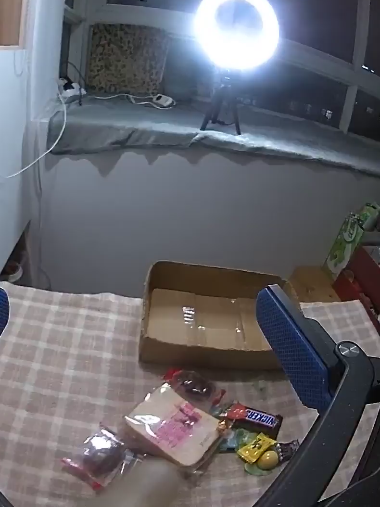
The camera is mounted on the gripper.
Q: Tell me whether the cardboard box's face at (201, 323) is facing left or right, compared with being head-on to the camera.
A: Right
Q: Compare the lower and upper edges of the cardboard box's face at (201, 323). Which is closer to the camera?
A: The lower edge
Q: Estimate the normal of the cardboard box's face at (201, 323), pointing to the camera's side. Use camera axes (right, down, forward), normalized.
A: (0.21, -0.78, -0.58)
